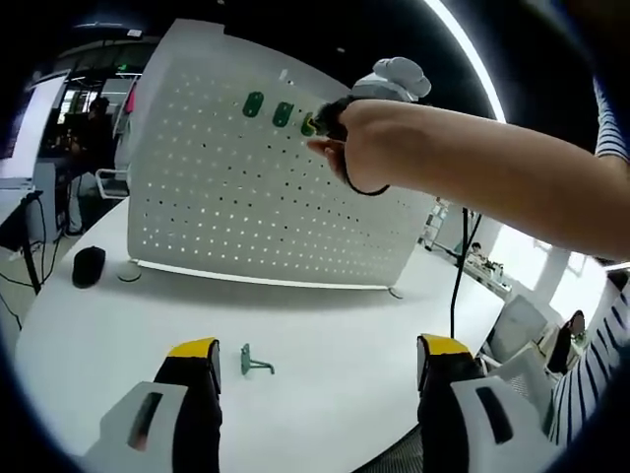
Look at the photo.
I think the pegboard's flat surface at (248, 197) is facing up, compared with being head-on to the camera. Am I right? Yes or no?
no
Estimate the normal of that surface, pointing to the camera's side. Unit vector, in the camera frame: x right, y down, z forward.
[0.41, 0.41, -0.82]
